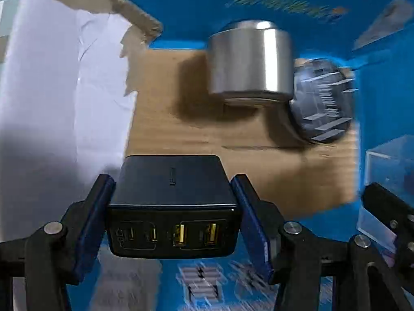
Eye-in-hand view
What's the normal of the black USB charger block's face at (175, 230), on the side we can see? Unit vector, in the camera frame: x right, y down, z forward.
x=0.19, y=0.35, z=-0.92
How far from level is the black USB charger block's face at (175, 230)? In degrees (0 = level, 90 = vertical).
16 deg
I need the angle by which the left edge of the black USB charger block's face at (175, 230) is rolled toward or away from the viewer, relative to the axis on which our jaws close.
3 deg toward
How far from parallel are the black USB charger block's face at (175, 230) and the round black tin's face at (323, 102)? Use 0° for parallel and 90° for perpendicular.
15 deg
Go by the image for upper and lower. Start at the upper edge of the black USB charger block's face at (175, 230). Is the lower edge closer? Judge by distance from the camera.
No
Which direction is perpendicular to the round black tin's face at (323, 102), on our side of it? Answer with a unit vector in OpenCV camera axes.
x=0.14, y=0.11, z=-0.98
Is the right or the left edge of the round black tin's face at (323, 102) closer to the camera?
Left
